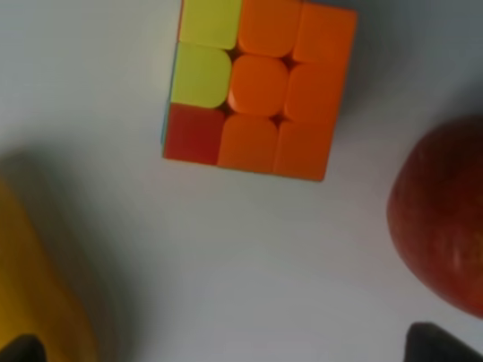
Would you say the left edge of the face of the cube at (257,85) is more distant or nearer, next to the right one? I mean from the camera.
Nearer.
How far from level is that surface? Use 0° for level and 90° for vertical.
1 degree.
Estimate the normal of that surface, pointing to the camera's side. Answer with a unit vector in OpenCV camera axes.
(0.12, 0.15, -0.98)
